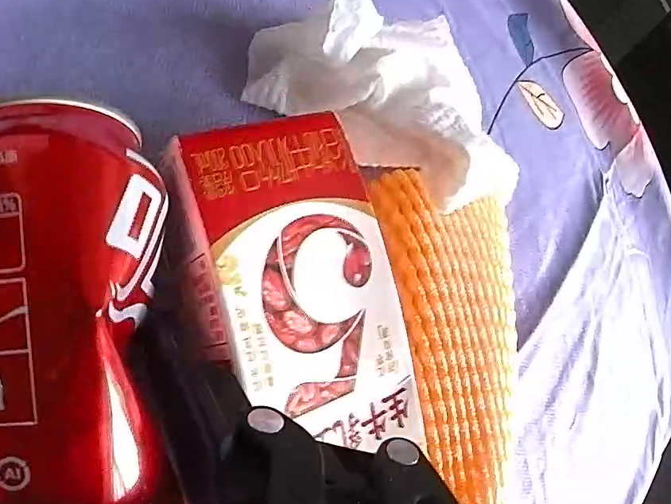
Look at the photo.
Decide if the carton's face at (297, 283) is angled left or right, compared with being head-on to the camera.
Right
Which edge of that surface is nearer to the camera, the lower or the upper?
The lower edge
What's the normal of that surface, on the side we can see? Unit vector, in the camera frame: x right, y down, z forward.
[0.55, -0.22, -0.81]
